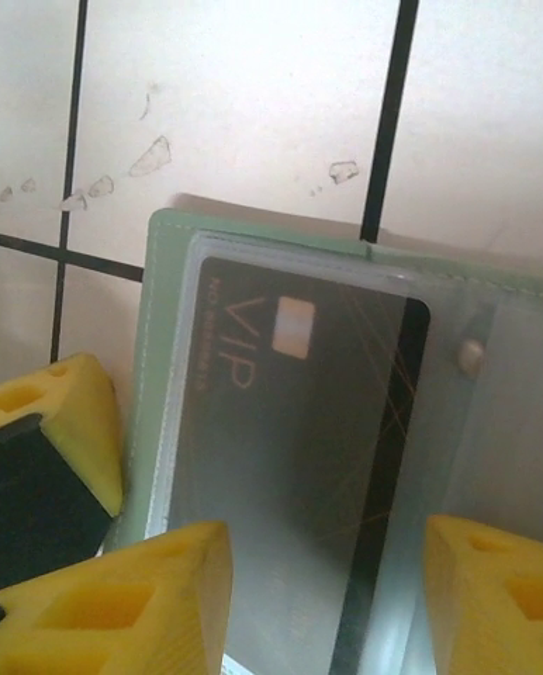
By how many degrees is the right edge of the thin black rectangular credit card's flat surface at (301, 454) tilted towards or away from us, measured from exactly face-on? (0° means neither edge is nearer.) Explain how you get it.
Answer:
Normal (right, down, forward): (-0.59, 0.03, -0.81)
Result: 34° towards us
